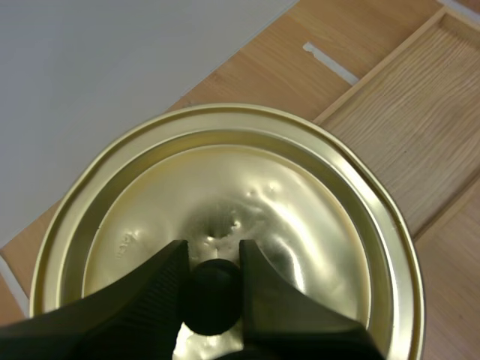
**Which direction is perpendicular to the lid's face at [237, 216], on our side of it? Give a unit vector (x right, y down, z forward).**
x=-0.12, y=-0.17, z=-0.98

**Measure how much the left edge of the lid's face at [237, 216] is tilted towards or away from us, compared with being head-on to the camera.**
away by 8°

